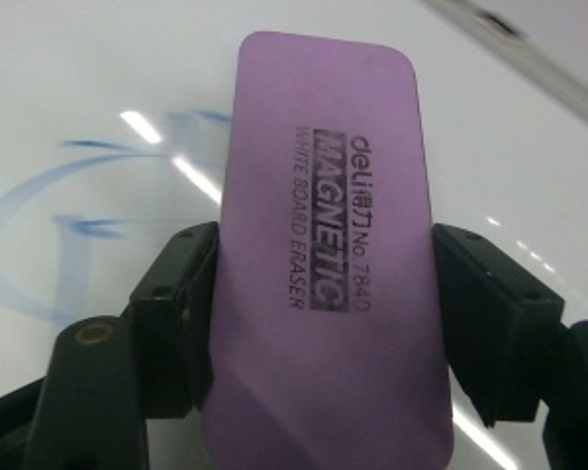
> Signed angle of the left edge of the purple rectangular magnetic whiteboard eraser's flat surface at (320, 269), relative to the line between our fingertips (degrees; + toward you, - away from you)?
4
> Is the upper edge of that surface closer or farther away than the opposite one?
farther away
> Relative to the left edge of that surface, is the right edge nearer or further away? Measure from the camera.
further away
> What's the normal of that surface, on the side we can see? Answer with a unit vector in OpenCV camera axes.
x=0.10, y=-0.28, z=-0.96
